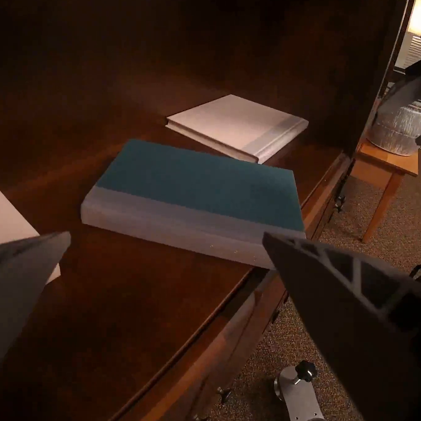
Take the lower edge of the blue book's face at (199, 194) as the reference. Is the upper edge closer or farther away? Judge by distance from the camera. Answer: Farther away.
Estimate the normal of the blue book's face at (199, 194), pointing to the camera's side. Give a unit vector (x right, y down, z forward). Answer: (0.17, -0.74, -0.65)
